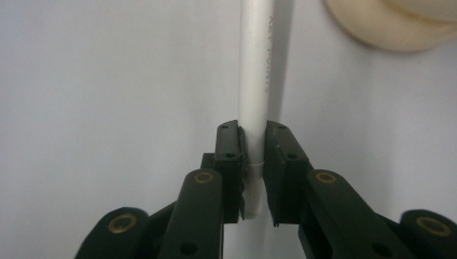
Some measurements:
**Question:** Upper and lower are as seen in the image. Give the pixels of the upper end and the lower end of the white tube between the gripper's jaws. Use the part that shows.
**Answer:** <255, 0> and <252, 217>

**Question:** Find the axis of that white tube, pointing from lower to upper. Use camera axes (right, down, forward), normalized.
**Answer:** (-0.02, -0.94, -0.35)

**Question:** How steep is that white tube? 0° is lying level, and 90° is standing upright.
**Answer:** 28°

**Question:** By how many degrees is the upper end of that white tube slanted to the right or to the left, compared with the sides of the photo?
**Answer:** To the right by 1°

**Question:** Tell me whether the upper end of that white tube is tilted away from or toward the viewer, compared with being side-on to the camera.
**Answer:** Toward the viewer

